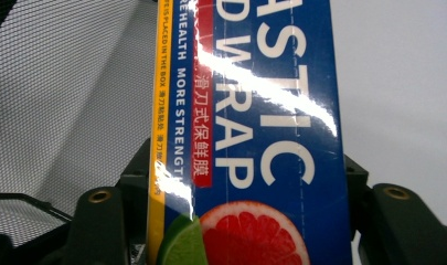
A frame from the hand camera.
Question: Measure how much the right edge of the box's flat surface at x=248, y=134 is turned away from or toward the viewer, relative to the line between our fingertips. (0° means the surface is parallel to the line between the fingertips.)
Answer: 9 degrees toward.

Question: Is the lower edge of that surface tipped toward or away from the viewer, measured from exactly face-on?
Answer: Toward.

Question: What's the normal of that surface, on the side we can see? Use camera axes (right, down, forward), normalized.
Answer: (-0.10, -0.17, -0.98)

